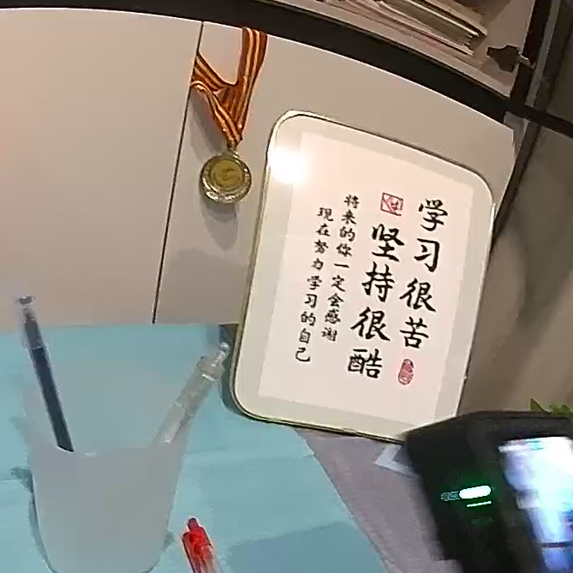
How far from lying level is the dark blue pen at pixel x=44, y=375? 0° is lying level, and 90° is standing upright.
62°
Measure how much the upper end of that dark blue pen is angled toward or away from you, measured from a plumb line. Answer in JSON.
{"direction": "away", "degrees": 24}
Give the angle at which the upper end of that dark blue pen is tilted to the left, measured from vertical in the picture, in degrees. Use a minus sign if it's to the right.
16
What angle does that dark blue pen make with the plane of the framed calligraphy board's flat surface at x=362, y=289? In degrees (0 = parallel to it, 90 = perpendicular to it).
6°
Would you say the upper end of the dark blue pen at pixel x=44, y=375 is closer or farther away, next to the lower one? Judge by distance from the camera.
closer
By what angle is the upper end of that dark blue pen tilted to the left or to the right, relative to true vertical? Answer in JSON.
{"direction": "left", "degrees": 17}
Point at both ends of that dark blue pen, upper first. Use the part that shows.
x=22, y=296 and x=68, y=454
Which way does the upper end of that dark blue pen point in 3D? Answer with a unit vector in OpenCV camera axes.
x=-0.15, y=-0.98, z=-0.10
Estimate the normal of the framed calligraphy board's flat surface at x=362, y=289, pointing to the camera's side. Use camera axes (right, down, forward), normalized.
x=0.22, y=-0.03, z=-0.97
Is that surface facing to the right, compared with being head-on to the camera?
yes
